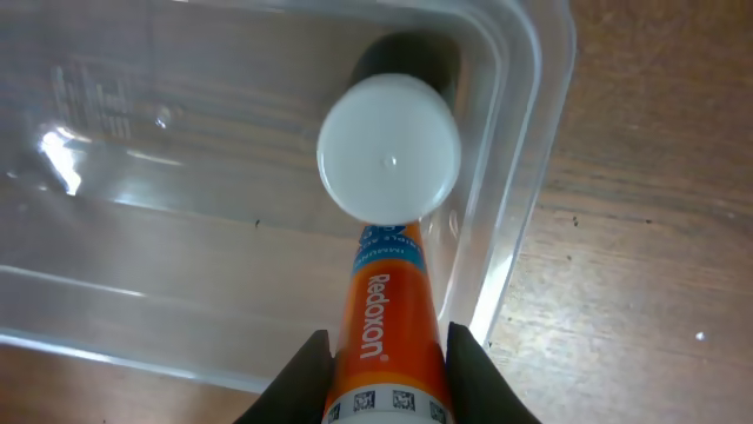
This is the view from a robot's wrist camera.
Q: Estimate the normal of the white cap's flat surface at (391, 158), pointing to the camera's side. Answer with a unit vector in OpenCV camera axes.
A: (-0.09, 0.37, -0.92)
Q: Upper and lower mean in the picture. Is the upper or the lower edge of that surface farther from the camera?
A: Lower.
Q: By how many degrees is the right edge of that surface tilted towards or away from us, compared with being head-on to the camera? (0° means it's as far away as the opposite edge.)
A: Towards by 3 degrees.
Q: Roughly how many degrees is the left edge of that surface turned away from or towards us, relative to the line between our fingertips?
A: Away by 5 degrees.
